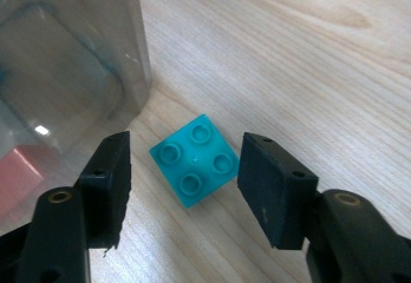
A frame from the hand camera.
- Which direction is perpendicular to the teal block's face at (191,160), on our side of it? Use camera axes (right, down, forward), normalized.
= (0.05, -0.01, -1.00)
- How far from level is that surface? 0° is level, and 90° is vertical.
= 11 degrees
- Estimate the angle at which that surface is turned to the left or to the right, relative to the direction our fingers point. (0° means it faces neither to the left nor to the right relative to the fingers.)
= left by 8 degrees
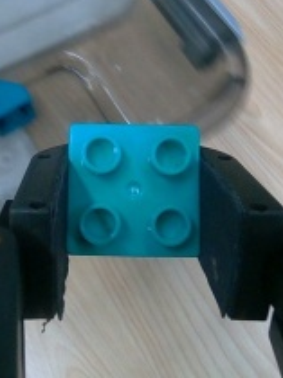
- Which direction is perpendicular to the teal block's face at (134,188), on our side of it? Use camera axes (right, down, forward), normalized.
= (0.10, -0.01, -1.00)
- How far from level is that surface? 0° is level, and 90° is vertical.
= 16 degrees
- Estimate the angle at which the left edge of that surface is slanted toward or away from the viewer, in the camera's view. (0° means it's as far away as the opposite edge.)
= toward by 4 degrees
